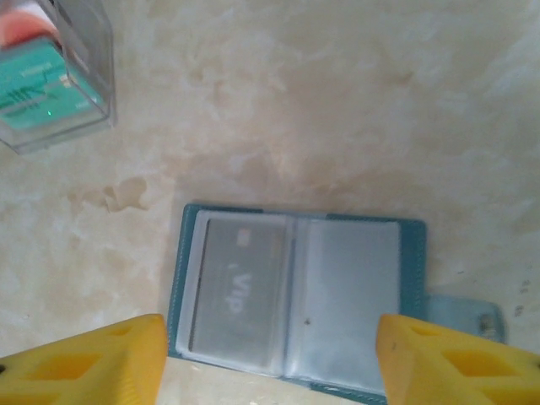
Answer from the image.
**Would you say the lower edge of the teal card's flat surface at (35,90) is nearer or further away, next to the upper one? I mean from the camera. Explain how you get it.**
Normal (right, down, forward): [0.01, 0.78, -0.63]
Result: Further away

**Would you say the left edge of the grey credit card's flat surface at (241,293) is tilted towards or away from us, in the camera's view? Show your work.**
Normal (right, down, forward): [-0.23, -0.19, -0.95]
Result: Away

